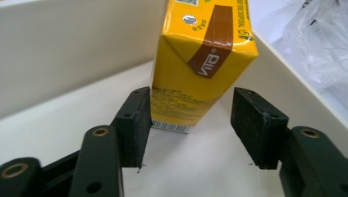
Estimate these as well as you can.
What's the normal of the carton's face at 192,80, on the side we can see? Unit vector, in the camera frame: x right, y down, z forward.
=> x=-0.13, y=0.86, z=-0.49
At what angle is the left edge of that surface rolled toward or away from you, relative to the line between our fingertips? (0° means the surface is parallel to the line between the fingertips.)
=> 7° away
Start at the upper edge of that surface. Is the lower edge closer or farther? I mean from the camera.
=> farther
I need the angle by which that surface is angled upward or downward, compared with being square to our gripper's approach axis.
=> 43° down
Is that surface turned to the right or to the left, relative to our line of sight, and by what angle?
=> 7° left
